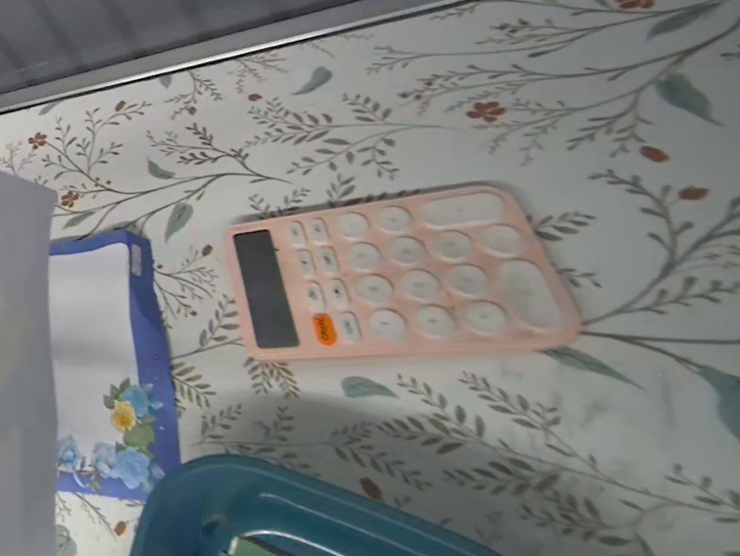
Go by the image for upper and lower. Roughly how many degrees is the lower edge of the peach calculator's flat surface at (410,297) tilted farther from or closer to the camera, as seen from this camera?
Closer by 24 degrees.

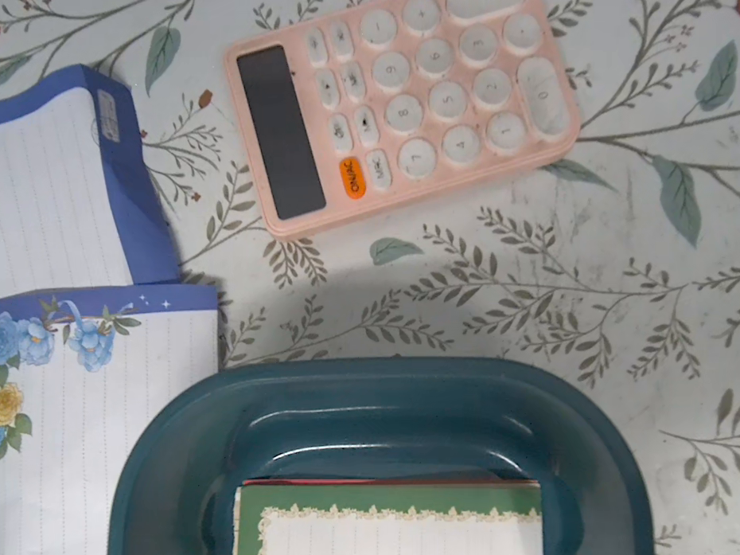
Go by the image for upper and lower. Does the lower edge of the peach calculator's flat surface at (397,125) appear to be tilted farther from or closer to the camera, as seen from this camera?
Closer.

